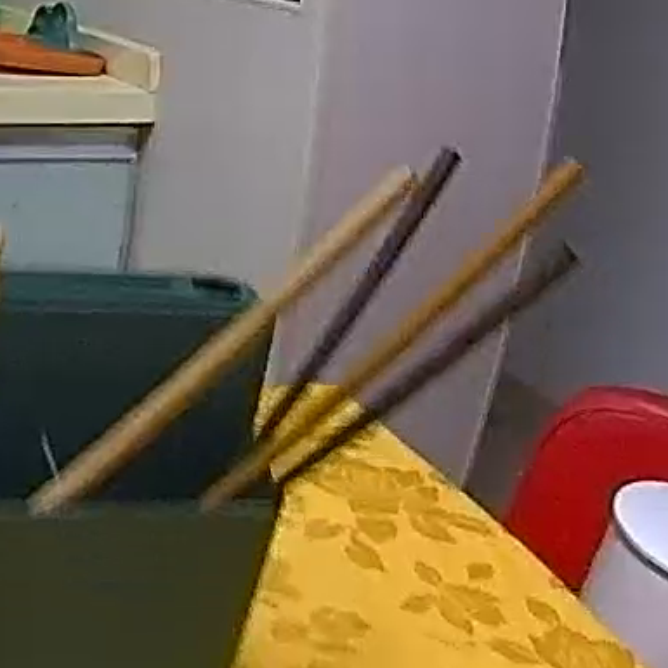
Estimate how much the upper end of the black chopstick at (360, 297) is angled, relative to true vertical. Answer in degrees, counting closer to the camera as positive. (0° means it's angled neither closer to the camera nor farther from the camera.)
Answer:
-25
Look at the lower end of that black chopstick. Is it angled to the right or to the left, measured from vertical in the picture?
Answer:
to the left
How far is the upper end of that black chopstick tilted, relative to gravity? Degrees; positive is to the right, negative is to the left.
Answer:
24
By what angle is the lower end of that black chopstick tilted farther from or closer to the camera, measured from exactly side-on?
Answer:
closer to the camera by 7 degrees
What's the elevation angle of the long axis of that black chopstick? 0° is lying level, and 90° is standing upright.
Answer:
57 degrees
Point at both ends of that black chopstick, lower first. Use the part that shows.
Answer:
(259, 443) and (454, 147)
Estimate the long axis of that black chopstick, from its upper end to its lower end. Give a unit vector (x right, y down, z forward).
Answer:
(-0.58, 0.81, -0.08)
